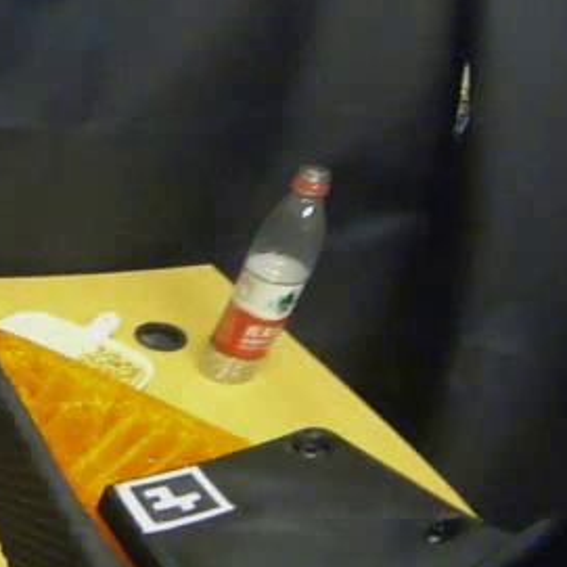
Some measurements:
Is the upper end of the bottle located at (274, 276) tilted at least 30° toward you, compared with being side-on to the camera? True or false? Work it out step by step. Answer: Ends: upper (318, 166); lower (218, 381)
Axis, lower to upper (right, down, forward): (0.36, -0.89, -0.29)
Result: false
